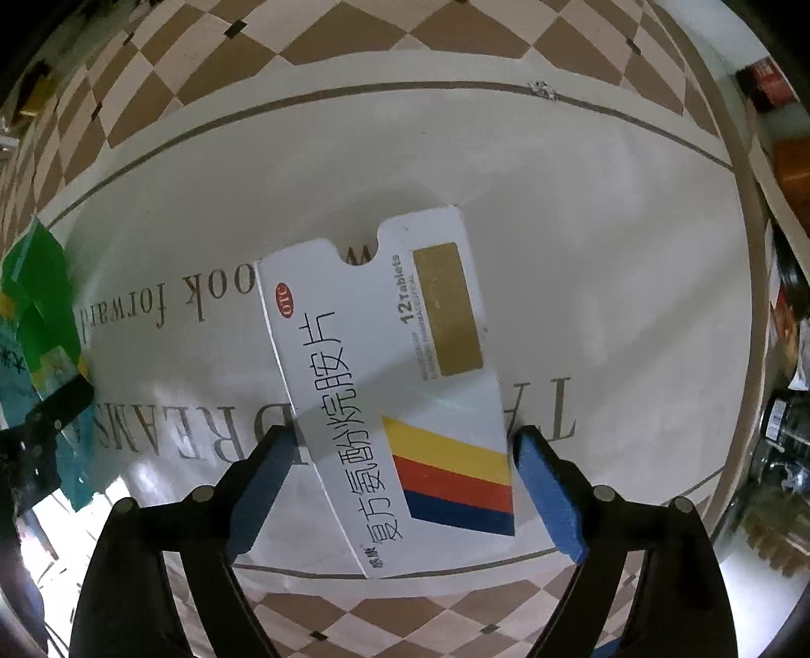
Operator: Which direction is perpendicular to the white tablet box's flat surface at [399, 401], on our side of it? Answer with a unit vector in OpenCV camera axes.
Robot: [0.03, 0.10, -0.99]
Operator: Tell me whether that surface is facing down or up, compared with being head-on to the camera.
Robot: down
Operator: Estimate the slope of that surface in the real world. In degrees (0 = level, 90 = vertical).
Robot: 1 degree
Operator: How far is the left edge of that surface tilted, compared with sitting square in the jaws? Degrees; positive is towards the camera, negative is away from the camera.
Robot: 1
